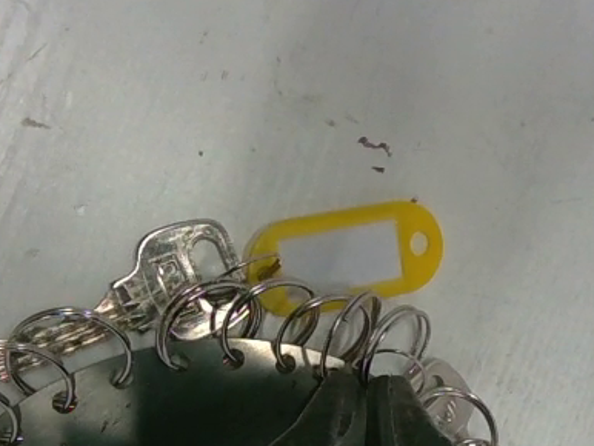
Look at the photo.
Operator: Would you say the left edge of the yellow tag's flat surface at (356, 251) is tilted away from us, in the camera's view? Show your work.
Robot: Normal (right, down, forward): (0.29, -0.06, -0.95)
Result: no
